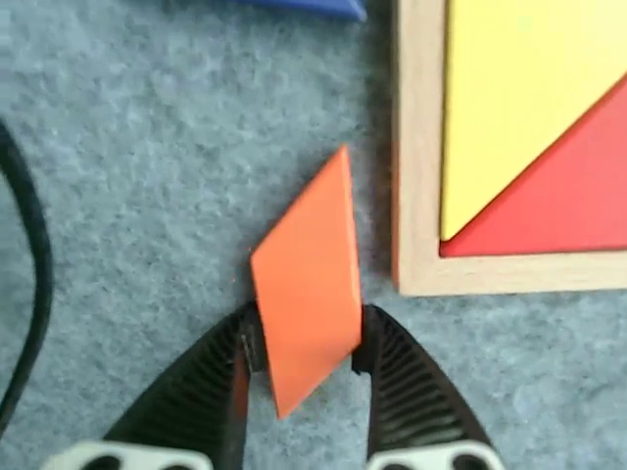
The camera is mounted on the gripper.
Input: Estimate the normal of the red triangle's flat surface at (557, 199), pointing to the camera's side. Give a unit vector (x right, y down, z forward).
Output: x=-0.03, y=0.40, z=-0.92
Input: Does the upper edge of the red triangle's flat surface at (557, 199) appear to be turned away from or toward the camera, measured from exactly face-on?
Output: Toward.
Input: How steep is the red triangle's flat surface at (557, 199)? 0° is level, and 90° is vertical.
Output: 2 deg.
